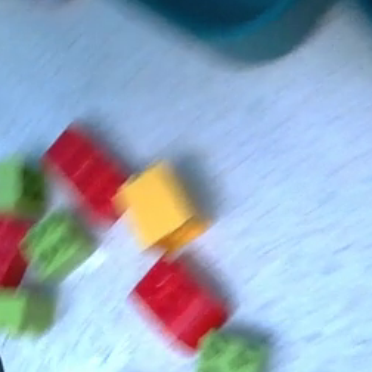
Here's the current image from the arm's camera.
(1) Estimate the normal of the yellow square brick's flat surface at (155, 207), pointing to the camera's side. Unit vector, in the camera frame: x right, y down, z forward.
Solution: [-0.40, -0.22, -0.89]
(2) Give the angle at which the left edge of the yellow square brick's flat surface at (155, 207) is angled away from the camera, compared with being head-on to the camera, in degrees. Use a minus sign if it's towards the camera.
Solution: 27
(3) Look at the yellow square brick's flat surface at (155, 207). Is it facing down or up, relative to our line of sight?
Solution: up
